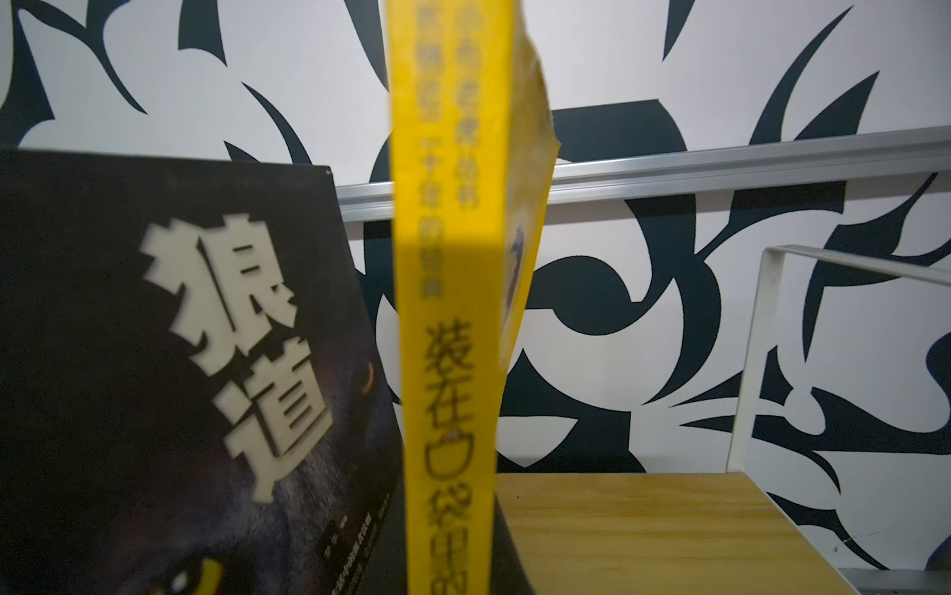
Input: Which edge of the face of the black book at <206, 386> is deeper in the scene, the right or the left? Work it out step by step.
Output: Normal (right, down, forward): x=0.97, y=-0.09, z=-0.23
Result: the right edge
